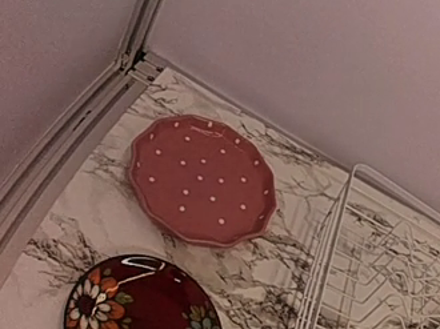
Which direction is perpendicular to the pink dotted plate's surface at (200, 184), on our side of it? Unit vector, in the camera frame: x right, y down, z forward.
x=0.33, y=-0.58, z=-0.74

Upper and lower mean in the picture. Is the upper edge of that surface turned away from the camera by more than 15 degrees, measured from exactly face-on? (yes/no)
Yes.

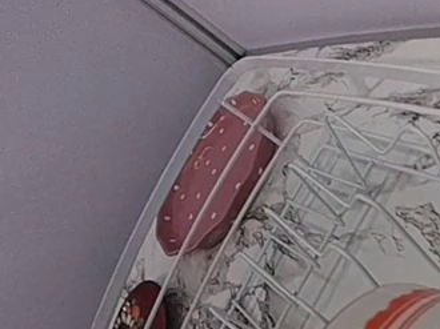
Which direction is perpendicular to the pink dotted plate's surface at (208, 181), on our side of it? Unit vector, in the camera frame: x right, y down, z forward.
x=-0.78, y=-0.45, z=-0.43

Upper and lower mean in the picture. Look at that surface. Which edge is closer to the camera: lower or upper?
The lower edge.

